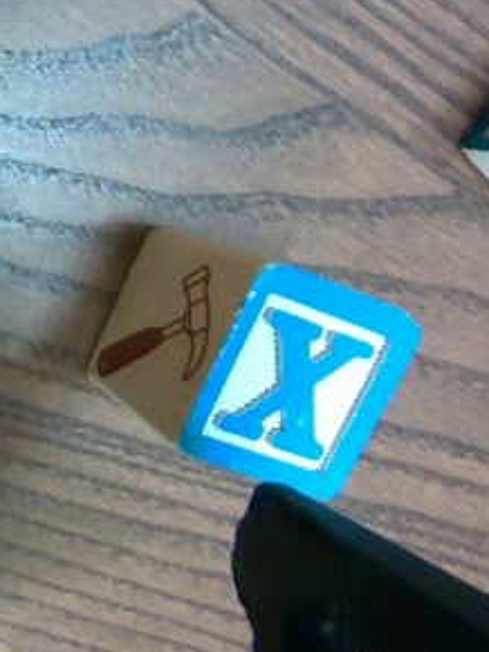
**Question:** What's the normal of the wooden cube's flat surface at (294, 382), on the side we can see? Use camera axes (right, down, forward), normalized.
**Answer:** x=0.55, y=0.26, z=-0.79

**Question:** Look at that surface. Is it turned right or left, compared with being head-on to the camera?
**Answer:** right

